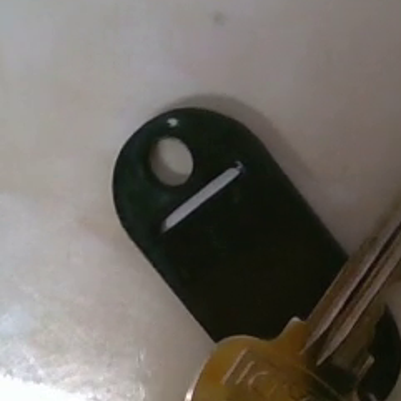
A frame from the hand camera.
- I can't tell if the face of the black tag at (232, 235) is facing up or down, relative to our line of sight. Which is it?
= down
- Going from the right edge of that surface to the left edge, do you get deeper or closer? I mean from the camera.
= deeper
